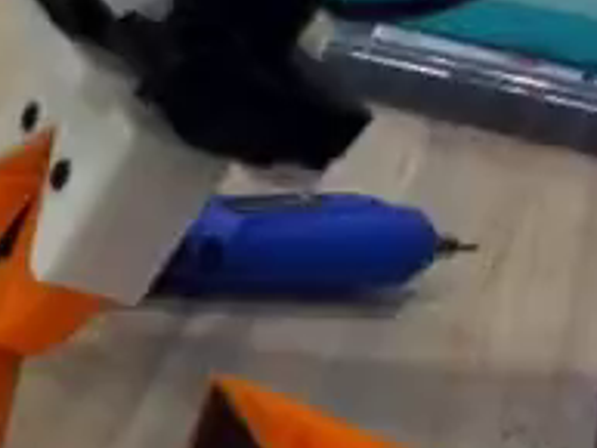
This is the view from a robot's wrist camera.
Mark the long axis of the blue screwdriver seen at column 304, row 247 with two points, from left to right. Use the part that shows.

column 156, row 246 and column 471, row 248

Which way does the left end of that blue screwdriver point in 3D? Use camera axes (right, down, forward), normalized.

[-0.90, -0.03, -0.43]

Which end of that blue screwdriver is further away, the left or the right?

Right

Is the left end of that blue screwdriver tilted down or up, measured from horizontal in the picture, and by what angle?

0°

